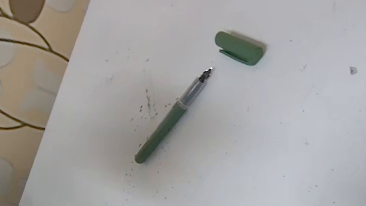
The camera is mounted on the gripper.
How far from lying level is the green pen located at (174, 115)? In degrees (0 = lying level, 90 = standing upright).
0°
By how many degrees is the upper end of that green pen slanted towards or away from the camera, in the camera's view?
towards by 24°
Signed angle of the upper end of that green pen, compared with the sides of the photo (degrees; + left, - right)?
-38
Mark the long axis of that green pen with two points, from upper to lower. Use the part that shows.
(211, 67) and (137, 162)
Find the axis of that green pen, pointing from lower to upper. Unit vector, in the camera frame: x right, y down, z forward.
(0.60, -0.71, -0.36)
